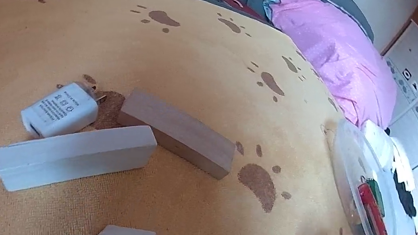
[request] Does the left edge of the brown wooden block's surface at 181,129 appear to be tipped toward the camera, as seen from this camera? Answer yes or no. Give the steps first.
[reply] Normal (right, down, forward): x=0.49, y=-0.57, z=-0.66
Result: Yes.
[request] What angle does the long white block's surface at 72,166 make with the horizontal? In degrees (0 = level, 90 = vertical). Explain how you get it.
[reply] Normal (right, down, forward): x=0.42, y=0.77, z=-0.48
Up: x=0.50, y=-0.60, z=-0.63
Result: 88 deg.
